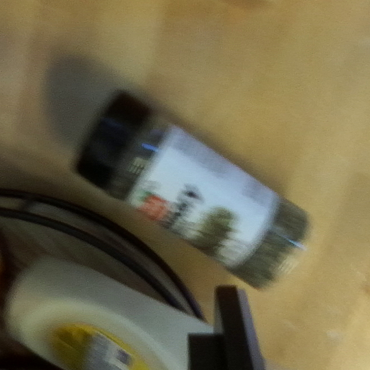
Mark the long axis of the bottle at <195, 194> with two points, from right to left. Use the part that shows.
<296, 260> and <93, 126>
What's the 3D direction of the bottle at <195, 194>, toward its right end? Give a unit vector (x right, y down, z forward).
(0.83, 0.55, 0.13)
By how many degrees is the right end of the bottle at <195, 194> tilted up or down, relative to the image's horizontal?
Down by 33°
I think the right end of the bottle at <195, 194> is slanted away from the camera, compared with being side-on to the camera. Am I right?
Yes
